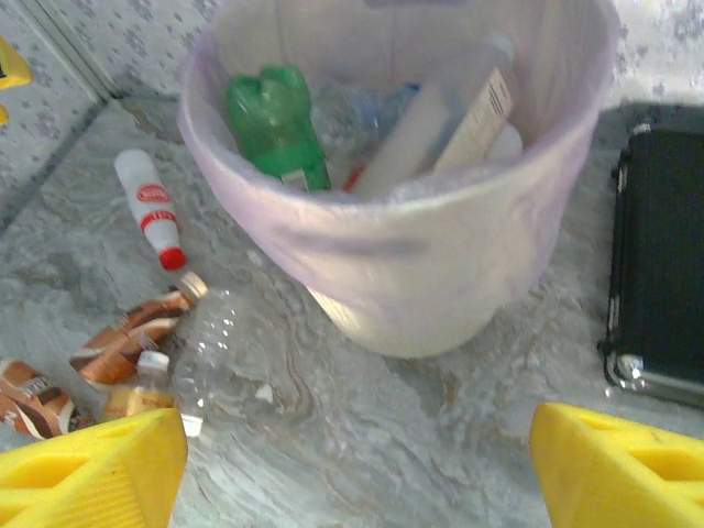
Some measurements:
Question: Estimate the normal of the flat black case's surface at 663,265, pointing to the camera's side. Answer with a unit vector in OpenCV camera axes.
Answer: [-0.17, -0.48, -0.86]

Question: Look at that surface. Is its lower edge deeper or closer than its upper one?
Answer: Closer

